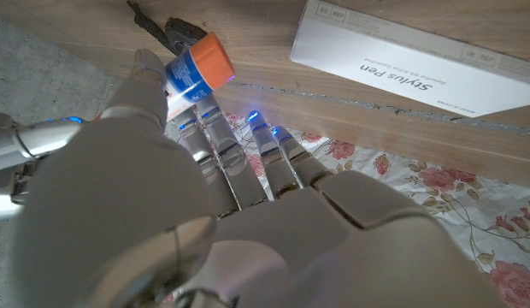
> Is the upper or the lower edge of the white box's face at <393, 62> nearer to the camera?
Upper
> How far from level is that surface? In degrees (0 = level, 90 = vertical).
3 degrees
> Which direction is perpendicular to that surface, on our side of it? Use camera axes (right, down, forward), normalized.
x=-0.31, y=0.95, z=-0.10
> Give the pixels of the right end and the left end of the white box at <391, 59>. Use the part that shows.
<527, 106> and <299, 26>
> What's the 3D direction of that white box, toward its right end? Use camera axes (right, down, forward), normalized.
x=0.95, y=0.32, z=0.04
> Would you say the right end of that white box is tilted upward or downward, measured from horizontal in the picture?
Down
